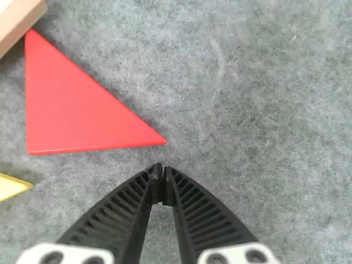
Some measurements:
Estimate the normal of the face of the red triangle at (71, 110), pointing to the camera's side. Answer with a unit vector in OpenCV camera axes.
[0.10, -0.11, -0.99]
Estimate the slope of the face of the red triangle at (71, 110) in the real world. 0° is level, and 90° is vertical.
0 degrees
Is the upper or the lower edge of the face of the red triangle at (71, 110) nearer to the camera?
the lower edge
